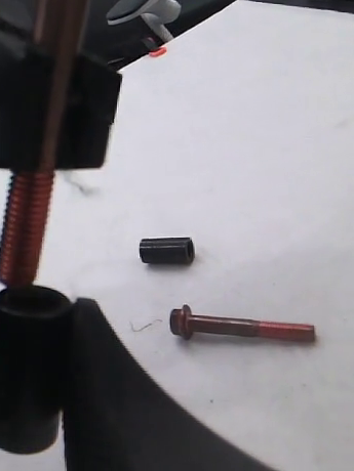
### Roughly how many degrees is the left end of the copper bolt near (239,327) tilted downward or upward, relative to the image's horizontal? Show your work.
Ends: left (170,321); right (315,333)
Result: 5° up.

